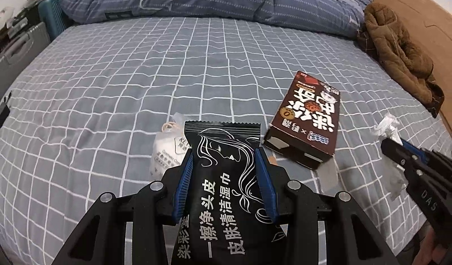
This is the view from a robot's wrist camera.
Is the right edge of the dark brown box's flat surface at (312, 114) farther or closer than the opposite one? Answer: Farther.
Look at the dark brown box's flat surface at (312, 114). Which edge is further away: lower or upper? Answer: Upper.
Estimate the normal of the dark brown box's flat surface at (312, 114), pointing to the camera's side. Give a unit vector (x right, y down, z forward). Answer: [0.08, -0.56, -0.82]
